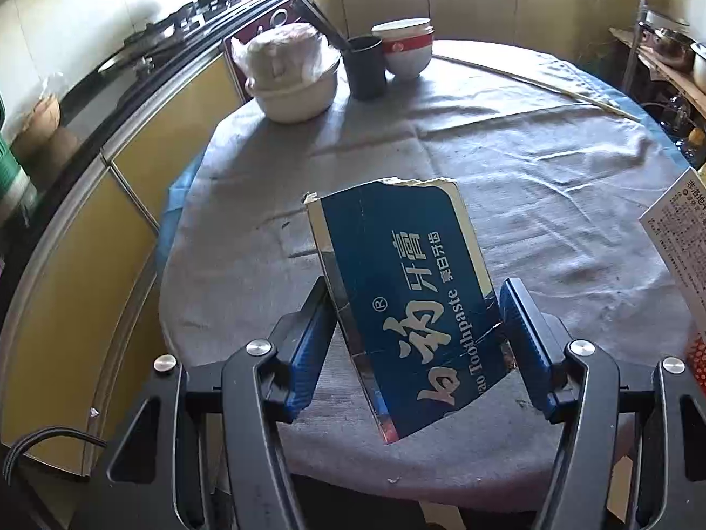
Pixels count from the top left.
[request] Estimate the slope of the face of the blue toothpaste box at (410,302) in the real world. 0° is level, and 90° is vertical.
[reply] 32 deg.
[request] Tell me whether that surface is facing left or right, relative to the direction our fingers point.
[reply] Right.
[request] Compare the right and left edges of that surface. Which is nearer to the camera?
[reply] Left.
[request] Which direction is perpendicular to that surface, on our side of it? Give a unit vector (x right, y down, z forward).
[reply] (0.09, -0.10, -0.99)
